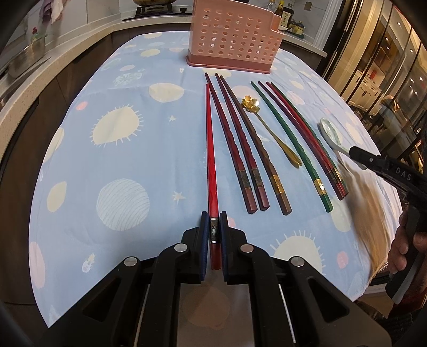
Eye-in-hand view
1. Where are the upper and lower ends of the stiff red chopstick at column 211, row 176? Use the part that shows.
column 207, row 83 and column 216, row 269
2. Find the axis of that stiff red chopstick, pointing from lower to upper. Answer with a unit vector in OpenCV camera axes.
x=-0.05, y=-0.86, z=0.51
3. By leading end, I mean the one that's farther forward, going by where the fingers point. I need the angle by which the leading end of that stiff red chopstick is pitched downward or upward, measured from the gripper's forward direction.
upward by 44°
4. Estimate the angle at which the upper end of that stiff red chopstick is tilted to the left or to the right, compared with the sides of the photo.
to the left by 3°
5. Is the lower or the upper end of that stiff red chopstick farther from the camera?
the upper end
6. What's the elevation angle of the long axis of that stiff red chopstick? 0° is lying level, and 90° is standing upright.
1°
